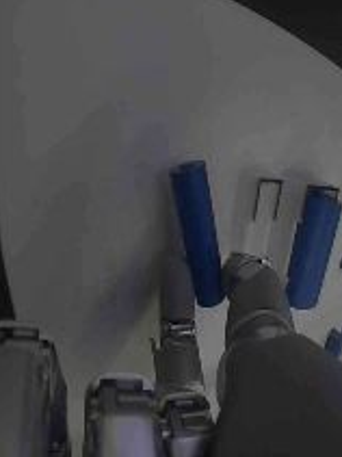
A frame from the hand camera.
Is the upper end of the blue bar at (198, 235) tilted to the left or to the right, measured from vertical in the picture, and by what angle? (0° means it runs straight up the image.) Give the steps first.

Ends: upper (186, 163); lower (211, 307)
Result: 10 degrees left

